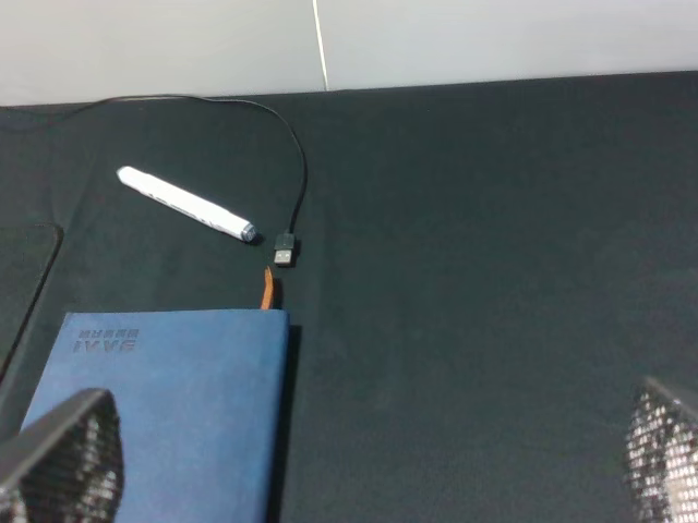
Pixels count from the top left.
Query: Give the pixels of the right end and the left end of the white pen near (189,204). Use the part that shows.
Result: (255,236) and (118,169)
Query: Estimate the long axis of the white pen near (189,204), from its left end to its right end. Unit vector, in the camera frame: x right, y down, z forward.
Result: x=0.80, y=0.37, z=-0.47
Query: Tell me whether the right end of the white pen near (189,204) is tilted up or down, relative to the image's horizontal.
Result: down
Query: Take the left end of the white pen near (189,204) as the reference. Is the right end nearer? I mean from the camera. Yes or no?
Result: yes
